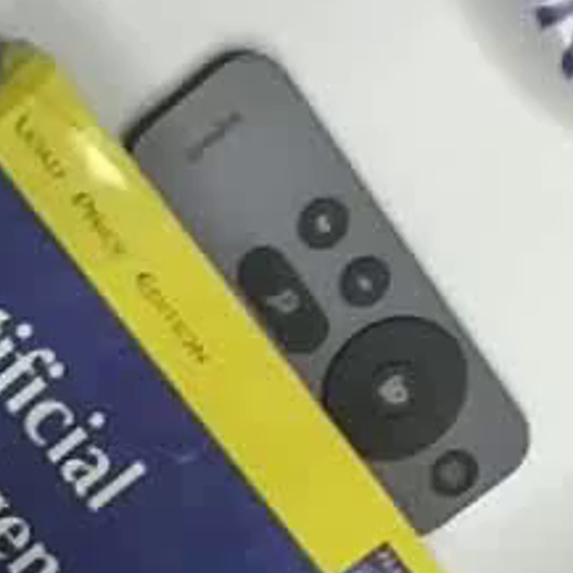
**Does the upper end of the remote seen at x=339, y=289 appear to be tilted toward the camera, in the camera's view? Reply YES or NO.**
YES

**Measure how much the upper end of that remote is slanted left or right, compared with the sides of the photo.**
Left by 36 deg.

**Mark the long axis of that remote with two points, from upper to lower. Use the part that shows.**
x=191, y=84 and x=488, y=494

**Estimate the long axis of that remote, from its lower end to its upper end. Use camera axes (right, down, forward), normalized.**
[-0.56, -0.76, -0.33]

